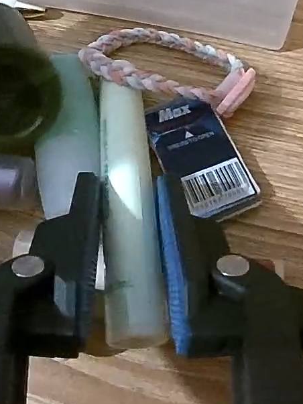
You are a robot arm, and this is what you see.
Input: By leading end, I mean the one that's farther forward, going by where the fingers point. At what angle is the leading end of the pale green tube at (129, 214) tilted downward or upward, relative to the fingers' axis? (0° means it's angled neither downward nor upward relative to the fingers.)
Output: up by 26°
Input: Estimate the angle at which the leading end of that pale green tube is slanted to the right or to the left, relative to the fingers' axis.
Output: left by 3°
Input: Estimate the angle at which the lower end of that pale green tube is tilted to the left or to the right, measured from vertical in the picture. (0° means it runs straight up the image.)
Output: right by 4°
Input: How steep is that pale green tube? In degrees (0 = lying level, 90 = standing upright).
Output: 10°
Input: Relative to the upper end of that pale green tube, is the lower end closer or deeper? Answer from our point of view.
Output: closer
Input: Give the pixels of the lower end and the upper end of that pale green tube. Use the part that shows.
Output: (138, 347) and (120, 80)
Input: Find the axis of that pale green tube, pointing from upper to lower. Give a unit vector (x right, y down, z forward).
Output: [0.09, 0.84, -0.53]
